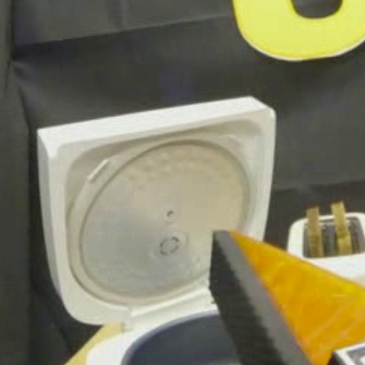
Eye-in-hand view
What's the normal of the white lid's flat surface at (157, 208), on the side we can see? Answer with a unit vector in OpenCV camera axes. x=0.51, y=0.40, z=-0.76
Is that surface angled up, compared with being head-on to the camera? No.
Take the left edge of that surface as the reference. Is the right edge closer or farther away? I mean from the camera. Farther away.
